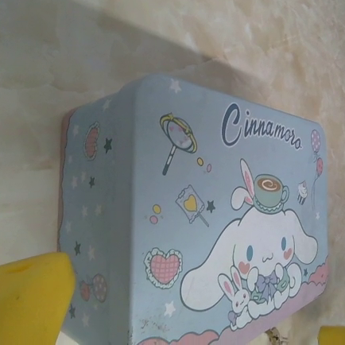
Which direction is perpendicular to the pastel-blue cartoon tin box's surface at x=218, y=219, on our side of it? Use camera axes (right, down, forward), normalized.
(0.63, -0.02, -0.78)
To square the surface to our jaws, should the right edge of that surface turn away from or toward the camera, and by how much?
turn it toward the camera by 49°
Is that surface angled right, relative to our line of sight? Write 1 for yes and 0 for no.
1
